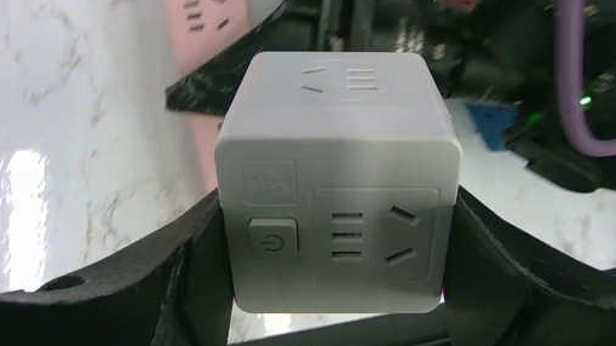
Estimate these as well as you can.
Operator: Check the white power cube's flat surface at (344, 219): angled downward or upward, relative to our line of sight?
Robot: down
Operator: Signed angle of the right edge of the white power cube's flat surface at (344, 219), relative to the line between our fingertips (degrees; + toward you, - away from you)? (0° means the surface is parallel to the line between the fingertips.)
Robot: -2
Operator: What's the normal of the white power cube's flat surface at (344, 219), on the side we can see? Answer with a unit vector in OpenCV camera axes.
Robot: (-0.04, 0.51, -0.86)
